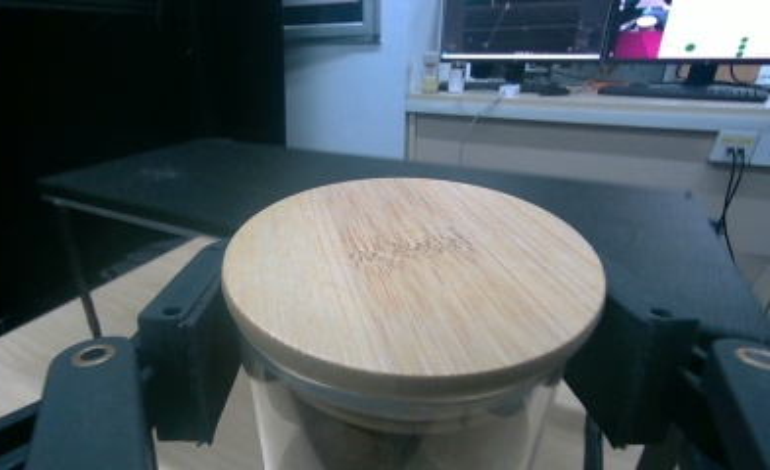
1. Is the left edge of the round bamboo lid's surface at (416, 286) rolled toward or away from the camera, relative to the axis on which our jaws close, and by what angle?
0°.
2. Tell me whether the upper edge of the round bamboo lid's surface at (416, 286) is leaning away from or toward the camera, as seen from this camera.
Away.
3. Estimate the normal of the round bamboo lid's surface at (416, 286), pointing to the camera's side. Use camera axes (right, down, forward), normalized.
x=0.04, y=-0.86, z=-0.50
